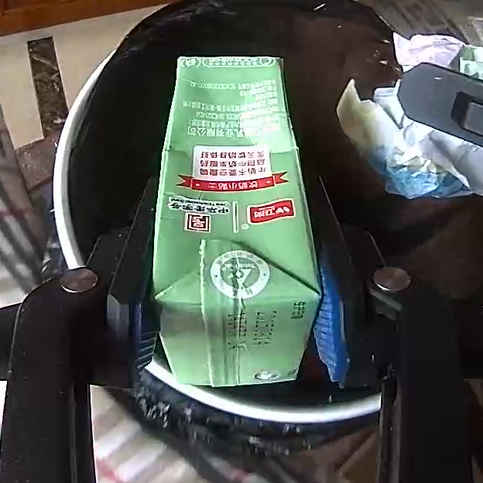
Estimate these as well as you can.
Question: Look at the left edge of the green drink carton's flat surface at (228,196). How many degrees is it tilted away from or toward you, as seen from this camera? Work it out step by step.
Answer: Normal (right, down, forward): [0.00, -0.59, -0.81]
Result: Away by 1°

